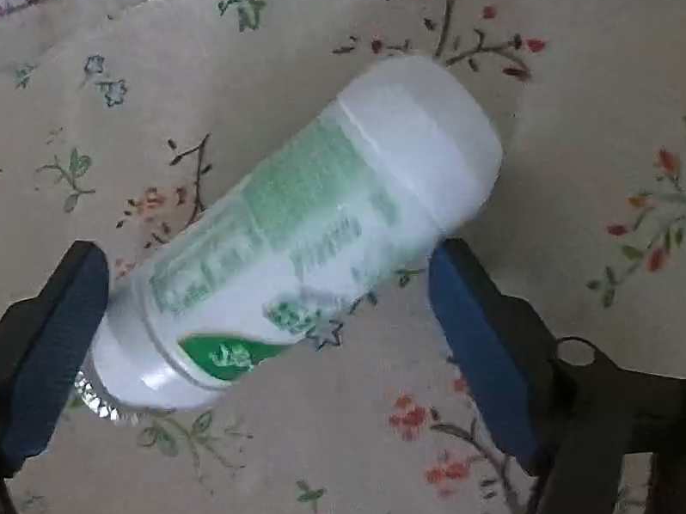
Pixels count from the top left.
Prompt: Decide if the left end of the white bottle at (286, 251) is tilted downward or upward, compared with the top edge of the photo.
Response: Down

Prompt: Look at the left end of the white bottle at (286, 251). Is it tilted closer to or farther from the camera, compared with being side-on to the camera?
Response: Farther

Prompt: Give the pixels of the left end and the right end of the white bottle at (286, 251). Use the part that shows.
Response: (94, 394) and (468, 93)

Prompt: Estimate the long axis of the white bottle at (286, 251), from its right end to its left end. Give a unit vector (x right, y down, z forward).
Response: (-0.76, 0.62, 0.19)

